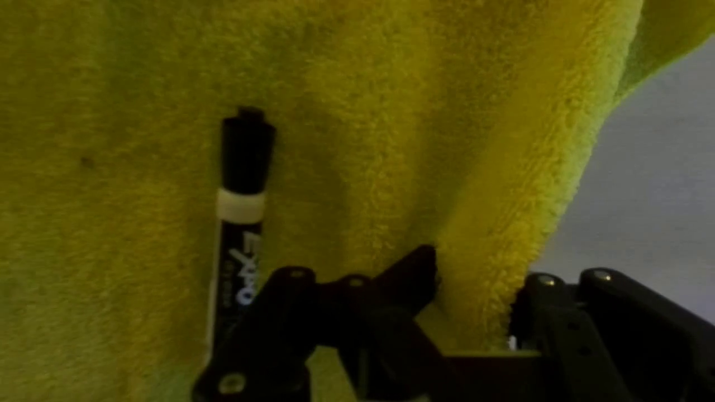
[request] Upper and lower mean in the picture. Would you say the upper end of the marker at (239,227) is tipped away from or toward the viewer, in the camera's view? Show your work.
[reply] Ends: upper (252,107); lower (226,353)
Axis, lower to upper (right, down, forward): [0.16, -0.97, -0.20]
Result: Toward the viewer.
